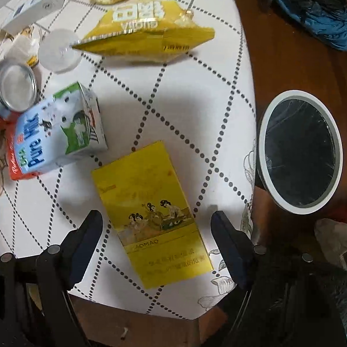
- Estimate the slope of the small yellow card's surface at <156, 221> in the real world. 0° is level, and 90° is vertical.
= 1°.
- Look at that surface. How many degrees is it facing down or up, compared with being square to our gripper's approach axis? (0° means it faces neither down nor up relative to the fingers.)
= Up by 14°.
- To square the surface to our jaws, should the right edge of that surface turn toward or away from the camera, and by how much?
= Turn it away from the camera by 7°.
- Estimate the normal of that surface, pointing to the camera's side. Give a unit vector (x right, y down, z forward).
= x=-0.03, y=0.06, z=-1.00
